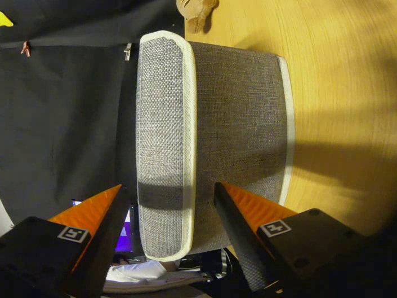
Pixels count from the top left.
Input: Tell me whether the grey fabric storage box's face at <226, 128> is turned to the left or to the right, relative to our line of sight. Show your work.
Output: Normal (right, down, forward): x=0.43, y=0.14, z=-0.89
Result: Right
